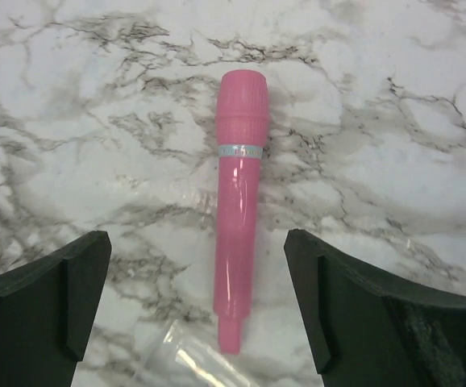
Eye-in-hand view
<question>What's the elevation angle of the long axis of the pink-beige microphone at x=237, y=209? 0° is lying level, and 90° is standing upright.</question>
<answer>4 degrees.</answer>
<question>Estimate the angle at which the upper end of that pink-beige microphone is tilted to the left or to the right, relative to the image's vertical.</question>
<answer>Right by 3 degrees.</answer>
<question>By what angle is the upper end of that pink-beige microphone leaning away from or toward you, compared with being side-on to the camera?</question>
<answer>Toward by 6 degrees.</answer>
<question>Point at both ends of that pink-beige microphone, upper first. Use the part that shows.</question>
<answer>x=243, y=70 and x=230, y=353</answer>
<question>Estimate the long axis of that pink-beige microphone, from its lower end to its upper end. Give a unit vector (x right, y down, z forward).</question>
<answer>x=0.05, y=-1.00, z=-0.03</answer>
